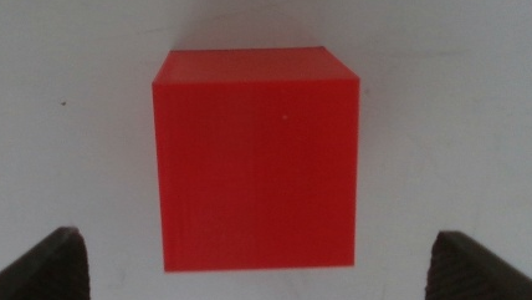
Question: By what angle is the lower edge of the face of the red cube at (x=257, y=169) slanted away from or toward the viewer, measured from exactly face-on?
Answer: away by 19°

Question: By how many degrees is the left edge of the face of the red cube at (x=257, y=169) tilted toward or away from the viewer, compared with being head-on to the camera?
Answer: toward by 6°

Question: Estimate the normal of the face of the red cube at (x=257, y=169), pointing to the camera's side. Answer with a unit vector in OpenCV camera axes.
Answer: x=0.12, y=0.29, z=-0.95

